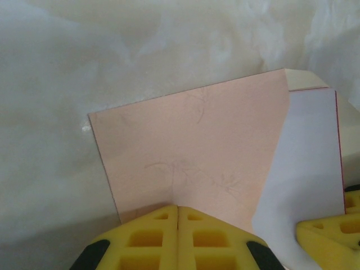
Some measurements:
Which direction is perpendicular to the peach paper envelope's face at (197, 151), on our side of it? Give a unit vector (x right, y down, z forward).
[0.52, 0.04, -0.85]
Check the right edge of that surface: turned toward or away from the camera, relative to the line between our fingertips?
Away
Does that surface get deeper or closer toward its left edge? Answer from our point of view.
Closer
